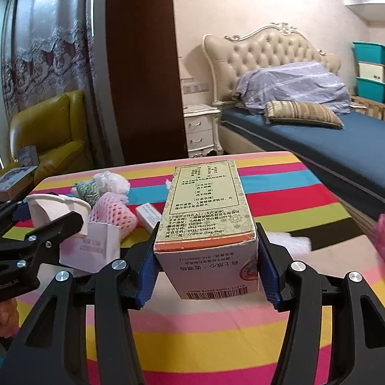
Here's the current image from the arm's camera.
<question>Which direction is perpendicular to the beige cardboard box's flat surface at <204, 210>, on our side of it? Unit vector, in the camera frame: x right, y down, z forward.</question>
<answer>x=-0.19, y=-0.82, z=-0.53</answer>
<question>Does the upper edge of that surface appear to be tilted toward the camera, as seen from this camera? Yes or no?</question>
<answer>no</answer>
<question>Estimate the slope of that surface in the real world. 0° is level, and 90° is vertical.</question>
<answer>5 deg</answer>
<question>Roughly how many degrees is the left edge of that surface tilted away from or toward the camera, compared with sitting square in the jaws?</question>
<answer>9 deg away from the camera</answer>
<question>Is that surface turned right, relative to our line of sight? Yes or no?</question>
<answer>no</answer>
